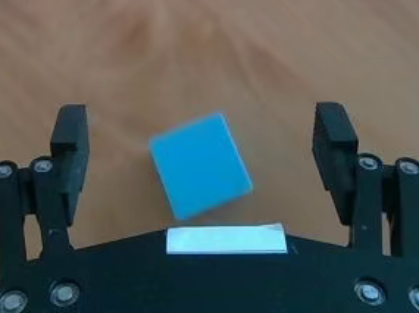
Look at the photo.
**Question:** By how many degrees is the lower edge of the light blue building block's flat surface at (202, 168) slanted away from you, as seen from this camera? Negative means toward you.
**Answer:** -6

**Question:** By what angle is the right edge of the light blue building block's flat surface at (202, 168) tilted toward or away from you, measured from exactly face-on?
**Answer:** 1 degree away.

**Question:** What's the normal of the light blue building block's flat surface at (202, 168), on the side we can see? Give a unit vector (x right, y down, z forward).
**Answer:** (0.02, -0.12, -0.99)

